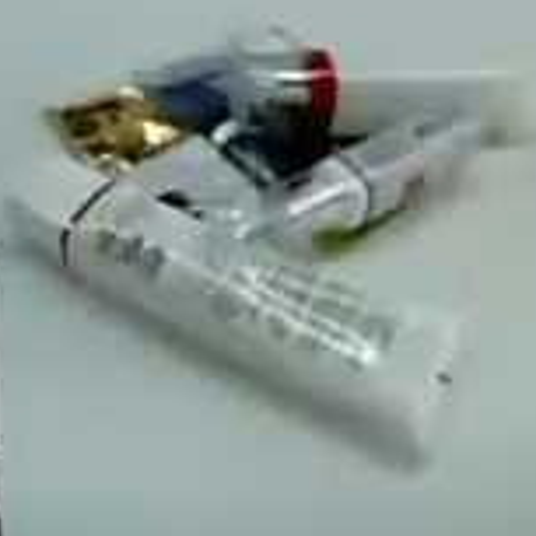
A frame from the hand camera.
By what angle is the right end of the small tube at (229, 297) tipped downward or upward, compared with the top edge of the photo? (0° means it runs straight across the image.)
27 deg down
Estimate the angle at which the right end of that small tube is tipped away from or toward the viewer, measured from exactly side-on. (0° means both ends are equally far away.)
13 deg toward
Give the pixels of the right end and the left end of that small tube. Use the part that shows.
(449, 396) and (21, 174)
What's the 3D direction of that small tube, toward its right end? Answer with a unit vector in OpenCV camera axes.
[0.88, 0.44, -0.18]
